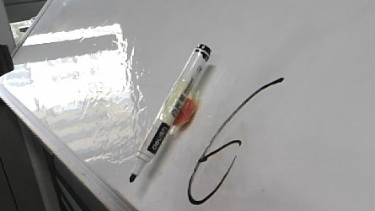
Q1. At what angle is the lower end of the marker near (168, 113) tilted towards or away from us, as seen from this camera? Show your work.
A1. Ends: lower (130, 181); upper (206, 45)
Axis, upper to lower (right, down, forward): x=-0.48, y=0.87, z=-0.13
Result: 5 degrees towards

